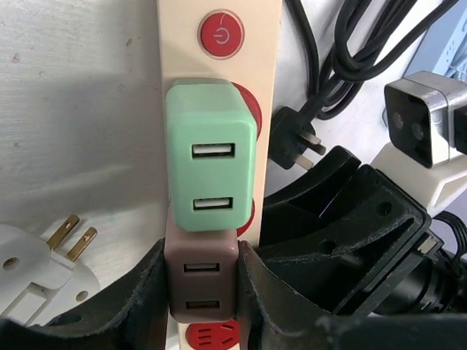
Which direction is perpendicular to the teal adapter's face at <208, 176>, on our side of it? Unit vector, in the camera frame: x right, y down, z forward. (0.11, 0.49, -0.86)
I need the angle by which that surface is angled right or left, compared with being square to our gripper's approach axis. Right by 5°
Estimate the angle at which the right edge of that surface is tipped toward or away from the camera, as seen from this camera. Away from the camera by 3°
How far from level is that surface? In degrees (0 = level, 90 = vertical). 39°
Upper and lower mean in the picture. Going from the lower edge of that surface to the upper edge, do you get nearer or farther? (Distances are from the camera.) Nearer
